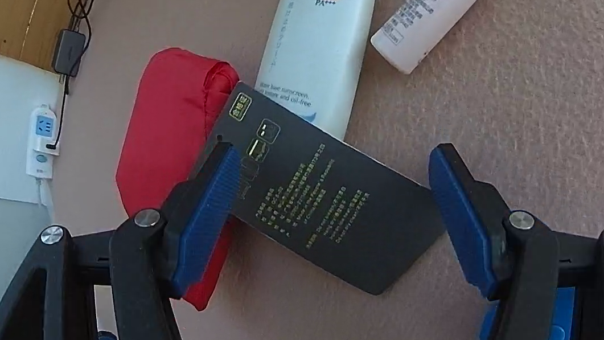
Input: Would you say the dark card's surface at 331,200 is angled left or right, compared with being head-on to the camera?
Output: left
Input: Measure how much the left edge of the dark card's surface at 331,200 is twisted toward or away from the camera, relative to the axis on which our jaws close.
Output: 10 degrees away
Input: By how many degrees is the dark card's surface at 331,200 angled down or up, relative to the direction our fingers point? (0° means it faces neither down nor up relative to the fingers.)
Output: 24 degrees up
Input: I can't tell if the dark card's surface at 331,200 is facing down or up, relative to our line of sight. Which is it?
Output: down
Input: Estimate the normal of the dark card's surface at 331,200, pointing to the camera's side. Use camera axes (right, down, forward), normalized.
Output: (-0.26, 0.16, -0.95)
